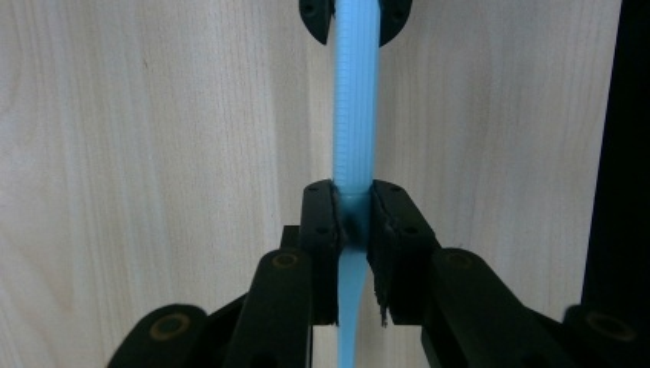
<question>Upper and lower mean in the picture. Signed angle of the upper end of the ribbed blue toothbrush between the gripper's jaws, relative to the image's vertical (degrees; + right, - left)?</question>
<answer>1</answer>
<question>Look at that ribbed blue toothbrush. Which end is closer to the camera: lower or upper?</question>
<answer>the upper end</answer>
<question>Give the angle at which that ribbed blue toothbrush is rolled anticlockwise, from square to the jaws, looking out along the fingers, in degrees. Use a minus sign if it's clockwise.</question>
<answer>0</answer>
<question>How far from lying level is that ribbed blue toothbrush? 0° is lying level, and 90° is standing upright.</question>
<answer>4°</answer>
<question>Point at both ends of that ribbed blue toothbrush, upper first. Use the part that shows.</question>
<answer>[357, 0] and [350, 367]</answer>
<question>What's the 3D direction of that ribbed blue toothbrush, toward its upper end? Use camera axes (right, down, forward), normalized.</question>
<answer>[0.00, -0.97, -0.26]</answer>
